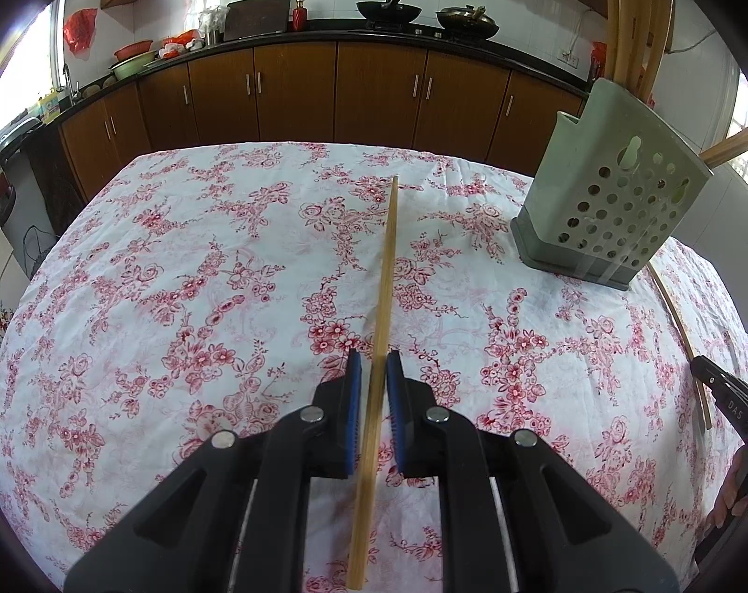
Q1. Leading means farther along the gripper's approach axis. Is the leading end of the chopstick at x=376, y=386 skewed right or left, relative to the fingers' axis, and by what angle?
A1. Right by 7 degrees

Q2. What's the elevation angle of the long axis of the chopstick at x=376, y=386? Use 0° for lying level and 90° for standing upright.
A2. 0 degrees

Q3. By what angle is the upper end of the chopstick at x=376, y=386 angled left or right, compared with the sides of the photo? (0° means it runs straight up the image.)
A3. Right by 6 degrees

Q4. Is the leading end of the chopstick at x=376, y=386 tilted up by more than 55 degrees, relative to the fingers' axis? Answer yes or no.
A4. No

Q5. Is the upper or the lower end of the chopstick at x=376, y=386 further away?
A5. Upper

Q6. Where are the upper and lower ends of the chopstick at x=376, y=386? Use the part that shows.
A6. x=395, y=175 and x=353, y=590

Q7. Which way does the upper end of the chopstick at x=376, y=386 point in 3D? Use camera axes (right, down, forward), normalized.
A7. (0.09, -0.79, 0.61)

